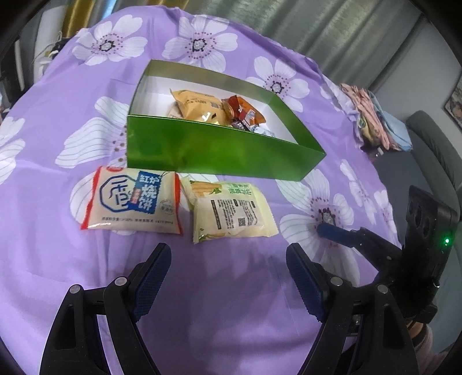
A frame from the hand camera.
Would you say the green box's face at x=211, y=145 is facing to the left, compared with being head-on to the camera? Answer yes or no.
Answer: No.
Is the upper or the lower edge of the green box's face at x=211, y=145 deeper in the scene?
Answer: Lower.
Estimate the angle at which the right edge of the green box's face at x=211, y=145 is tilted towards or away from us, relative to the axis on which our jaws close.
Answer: 15° away.
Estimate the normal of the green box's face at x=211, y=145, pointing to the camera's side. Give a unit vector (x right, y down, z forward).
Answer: (0.26, 0.82, -0.51)
